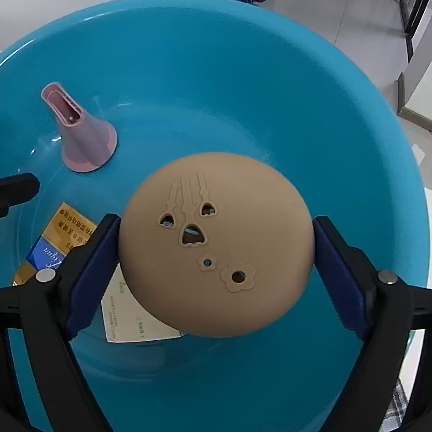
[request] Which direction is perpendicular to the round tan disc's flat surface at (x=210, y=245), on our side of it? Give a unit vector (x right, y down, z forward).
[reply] x=-0.03, y=-0.35, z=-0.94
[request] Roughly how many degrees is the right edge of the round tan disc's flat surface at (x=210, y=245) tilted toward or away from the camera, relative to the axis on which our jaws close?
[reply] toward by 2°
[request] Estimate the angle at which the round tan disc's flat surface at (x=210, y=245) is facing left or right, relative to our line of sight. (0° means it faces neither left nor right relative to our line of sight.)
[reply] left by 3°
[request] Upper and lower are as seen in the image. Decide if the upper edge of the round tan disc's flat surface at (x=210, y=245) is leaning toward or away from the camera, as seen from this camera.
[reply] away
